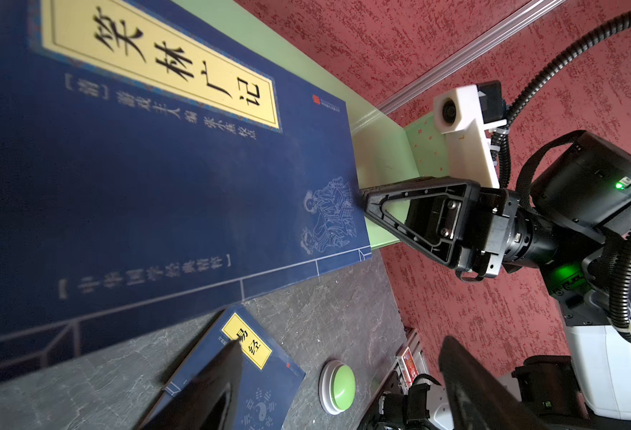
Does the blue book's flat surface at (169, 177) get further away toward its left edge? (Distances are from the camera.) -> No.
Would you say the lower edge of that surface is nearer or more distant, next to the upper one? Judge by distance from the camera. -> Nearer.
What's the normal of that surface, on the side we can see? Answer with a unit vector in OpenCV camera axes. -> x=0.72, y=-0.28, z=-0.64
